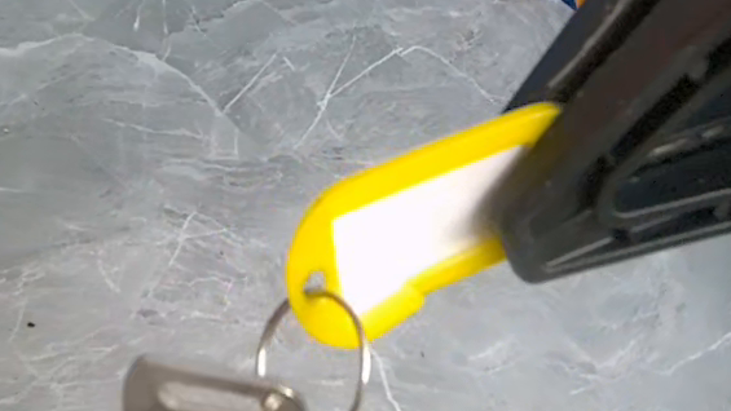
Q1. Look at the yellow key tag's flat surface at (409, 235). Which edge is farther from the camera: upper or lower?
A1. Lower

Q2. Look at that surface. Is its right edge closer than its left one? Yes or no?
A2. No

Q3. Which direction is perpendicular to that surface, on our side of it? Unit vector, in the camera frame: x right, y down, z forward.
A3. [0.44, 0.52, -0.73]

